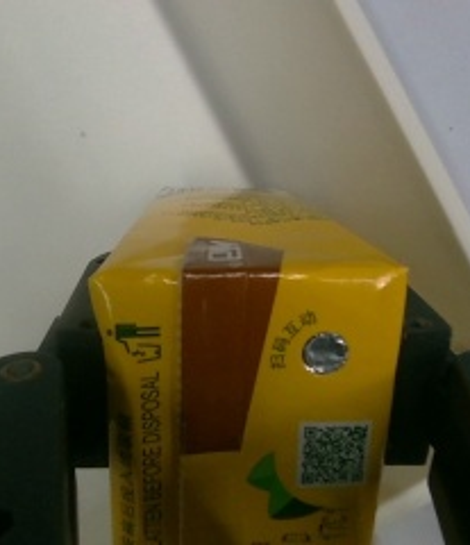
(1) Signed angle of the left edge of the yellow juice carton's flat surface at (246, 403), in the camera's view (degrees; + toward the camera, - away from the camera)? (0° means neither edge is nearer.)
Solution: 4
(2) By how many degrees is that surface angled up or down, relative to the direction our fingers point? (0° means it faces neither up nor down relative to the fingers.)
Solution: Up by 4 deg.
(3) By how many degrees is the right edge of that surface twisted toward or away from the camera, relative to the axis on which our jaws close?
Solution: Toward by 1 deg.
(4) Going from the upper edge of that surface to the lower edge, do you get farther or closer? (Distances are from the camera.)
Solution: Farther.
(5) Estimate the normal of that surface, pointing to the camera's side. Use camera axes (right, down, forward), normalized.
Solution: [0.05, 0.24, -0.97]
